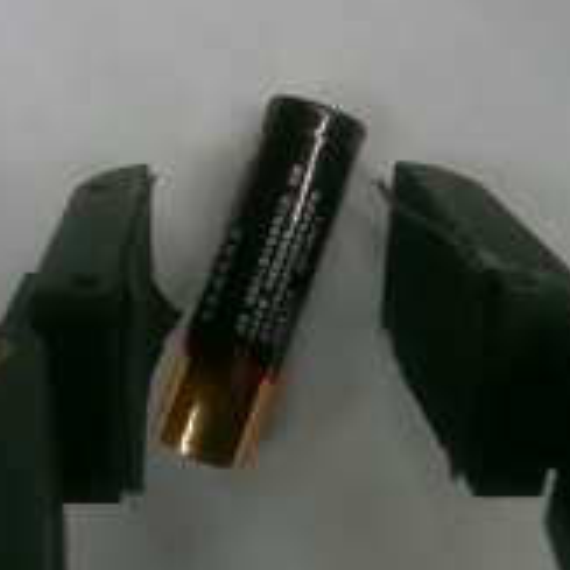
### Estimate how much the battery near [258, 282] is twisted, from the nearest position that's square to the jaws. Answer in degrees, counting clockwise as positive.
18

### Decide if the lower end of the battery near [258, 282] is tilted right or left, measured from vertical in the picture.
Left

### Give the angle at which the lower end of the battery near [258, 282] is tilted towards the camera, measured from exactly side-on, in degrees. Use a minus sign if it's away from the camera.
-5

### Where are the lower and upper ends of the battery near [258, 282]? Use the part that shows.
[198, 461] and [317, 104]

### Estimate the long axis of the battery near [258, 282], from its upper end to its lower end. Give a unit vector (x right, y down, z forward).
x=-0.32, y=0.94, z=0.08

